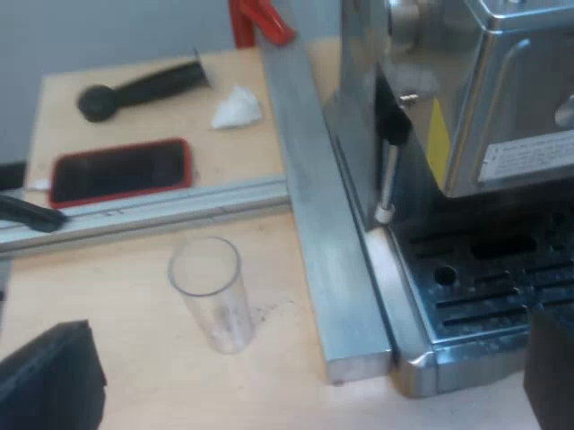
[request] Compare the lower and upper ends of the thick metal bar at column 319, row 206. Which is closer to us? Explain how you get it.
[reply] Ends: upper column 275, row 29; lower column 363, row 378
Axis, lower to upper (right, down, forward): (-0.16, -0.79, 0.60)
Result: the lower end
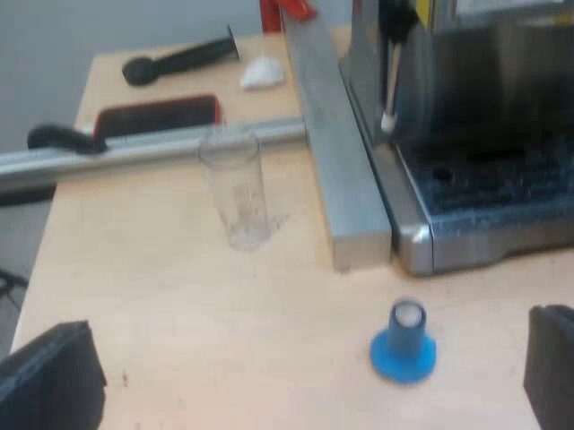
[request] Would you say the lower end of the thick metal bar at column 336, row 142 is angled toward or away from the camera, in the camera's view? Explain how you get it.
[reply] Ends: lower column 369, row 266; upper column 300, row 7
Axis, upper to lower (right, down, forward): (0.10, 0.71, -0.70)
Result: toward the camera
